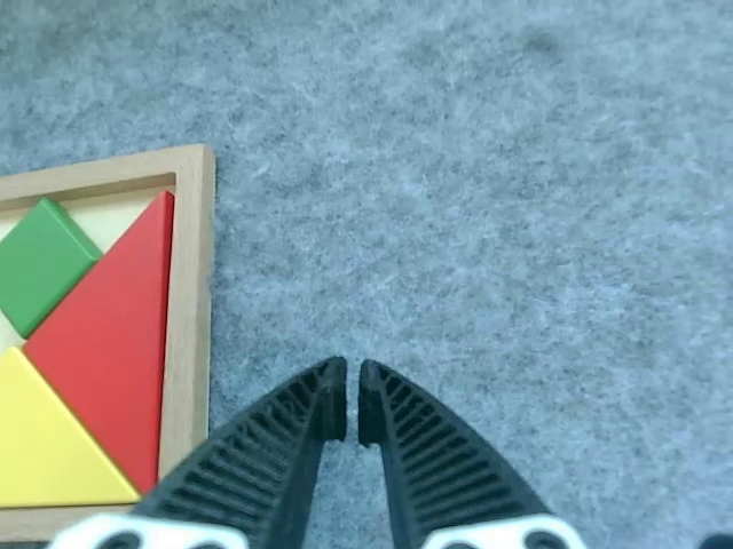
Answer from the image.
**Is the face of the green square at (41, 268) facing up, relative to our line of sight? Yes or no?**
Yes.

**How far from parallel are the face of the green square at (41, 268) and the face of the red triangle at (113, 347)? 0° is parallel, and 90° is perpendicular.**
0 deg.

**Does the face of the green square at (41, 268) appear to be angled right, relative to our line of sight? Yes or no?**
No.

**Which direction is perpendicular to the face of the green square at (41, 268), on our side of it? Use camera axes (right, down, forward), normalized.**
(-0.21, -0.25, -0.94)

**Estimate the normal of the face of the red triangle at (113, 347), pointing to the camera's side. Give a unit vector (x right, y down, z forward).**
(-0.21, -0.24, -0.95)

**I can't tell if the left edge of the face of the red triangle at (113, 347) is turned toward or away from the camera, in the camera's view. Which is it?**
Away.

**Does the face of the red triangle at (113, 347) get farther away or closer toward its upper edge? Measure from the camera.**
Farther away.

